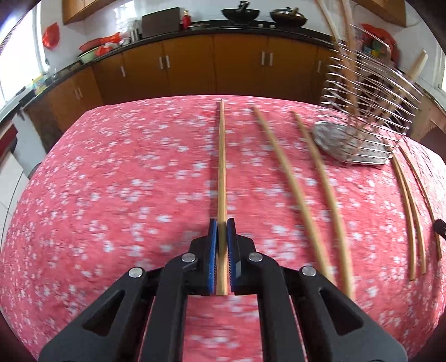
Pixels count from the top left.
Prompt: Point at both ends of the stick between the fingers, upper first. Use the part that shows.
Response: (221,98) and (222,295)

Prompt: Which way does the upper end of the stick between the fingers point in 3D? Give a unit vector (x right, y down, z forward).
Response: [-0.01, -0.78, 0.63]

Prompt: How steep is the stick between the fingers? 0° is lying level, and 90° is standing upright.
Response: 0 deg

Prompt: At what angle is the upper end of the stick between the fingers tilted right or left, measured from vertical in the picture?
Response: 0 deg

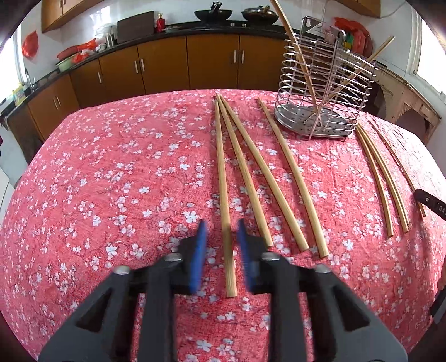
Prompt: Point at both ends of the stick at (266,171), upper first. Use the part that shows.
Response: (220,95) and (304,250)

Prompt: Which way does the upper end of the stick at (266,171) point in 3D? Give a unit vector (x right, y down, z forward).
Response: [-0.25, -0.75, 0.61]

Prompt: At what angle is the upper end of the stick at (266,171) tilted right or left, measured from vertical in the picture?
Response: Left by 29 deg

